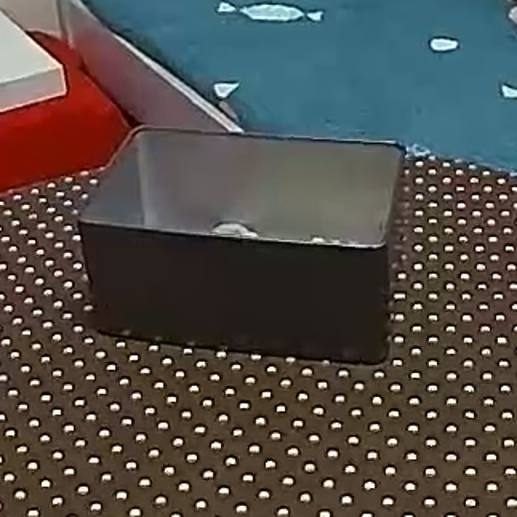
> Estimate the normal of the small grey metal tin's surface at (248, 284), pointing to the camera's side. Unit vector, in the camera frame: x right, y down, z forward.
[-0.21, 0.58, -0.79]
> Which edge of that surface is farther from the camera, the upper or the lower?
the lower edge
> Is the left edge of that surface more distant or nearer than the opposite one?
more distant
